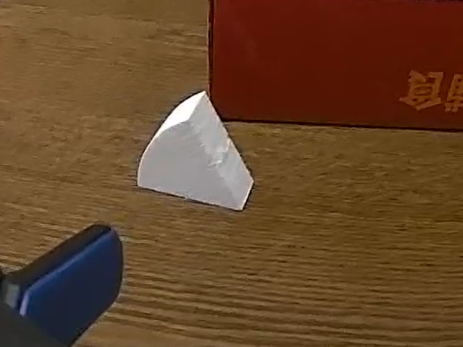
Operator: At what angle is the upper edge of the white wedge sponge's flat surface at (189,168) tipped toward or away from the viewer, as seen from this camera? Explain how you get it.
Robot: Normal (right, down, forward): (-0.26, 0.57, -0.78)
Result: Toward by 36°.
